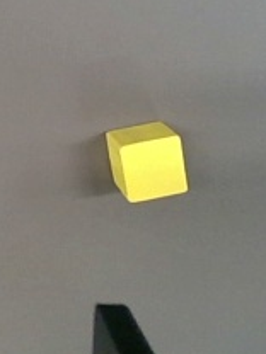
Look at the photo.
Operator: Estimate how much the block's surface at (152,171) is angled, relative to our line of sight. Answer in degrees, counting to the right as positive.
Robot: 18
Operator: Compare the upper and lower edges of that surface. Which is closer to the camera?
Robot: Upper
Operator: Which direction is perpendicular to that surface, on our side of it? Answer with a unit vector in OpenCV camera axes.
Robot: (0.27, 0.29, -0.92)
